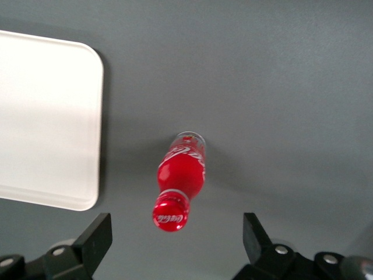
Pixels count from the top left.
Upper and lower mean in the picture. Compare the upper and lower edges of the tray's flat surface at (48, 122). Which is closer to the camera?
upper
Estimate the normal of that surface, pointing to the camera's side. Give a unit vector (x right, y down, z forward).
(-0.07, 0.26, -0.96)
